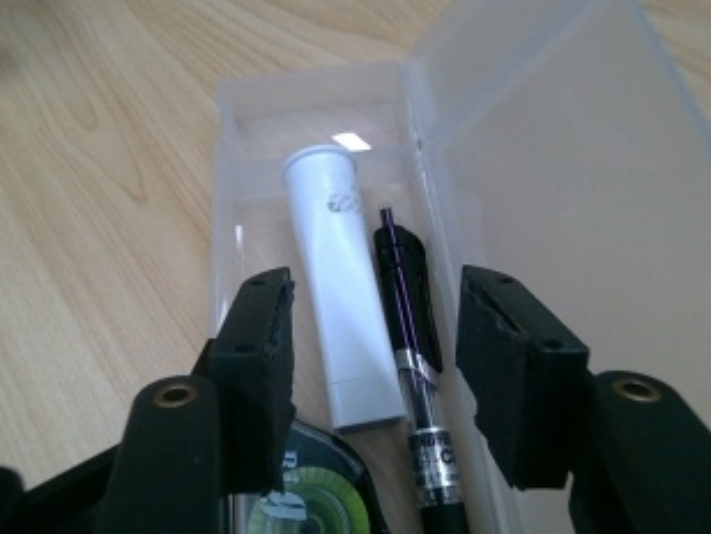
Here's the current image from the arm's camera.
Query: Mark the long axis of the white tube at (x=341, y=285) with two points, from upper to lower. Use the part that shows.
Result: (x=314, y=146) and (x=368, y=425)
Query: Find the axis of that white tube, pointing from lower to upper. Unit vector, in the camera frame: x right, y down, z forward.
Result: (-0.19, -0.91, 0.37)
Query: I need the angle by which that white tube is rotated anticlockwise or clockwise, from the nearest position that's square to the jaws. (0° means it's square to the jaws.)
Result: 13 degrees anticlockwise
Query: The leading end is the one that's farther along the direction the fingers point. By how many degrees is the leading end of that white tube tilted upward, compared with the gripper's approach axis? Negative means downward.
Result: 51
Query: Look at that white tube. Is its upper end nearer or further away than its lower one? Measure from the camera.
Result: further away
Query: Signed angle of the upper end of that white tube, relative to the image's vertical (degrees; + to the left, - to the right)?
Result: 11
